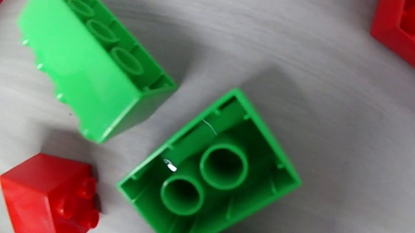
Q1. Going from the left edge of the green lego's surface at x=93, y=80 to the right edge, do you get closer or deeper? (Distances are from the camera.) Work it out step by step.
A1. Normal (right, down, forward): (-0.15, 0.14, -0.98)
Result: Closer

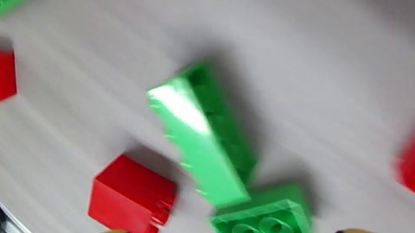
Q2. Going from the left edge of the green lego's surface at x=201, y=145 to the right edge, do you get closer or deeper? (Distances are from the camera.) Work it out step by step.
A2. Normal (right, down, forward): (-0.29, 0.35, -0.89)
Result: Closer

